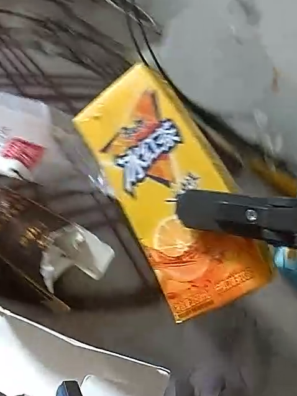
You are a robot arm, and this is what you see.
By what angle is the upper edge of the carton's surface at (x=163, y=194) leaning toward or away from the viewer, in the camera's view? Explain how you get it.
Normal (right, down, forward): x=-0.39, y=-0.03, z=-0.92
Result: Away by 3°
